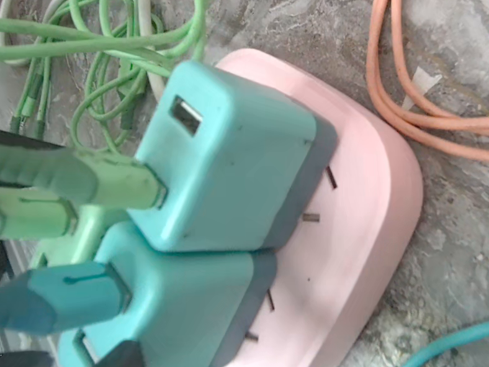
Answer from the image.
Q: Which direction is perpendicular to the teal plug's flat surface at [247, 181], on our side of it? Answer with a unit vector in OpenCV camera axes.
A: [0.51, 0.55, -0.66]
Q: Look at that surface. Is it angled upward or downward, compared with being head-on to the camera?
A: downward
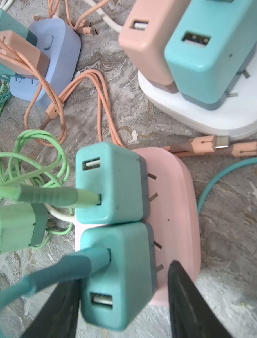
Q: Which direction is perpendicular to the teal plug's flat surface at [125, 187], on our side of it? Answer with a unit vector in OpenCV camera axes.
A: [0.78, -0.15, -0.61]
